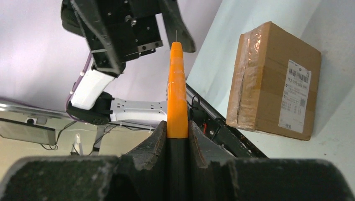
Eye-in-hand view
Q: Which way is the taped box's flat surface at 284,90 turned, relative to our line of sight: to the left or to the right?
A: Right
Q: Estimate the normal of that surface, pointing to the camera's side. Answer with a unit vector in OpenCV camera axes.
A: [0.41, 0.00, -0.91]
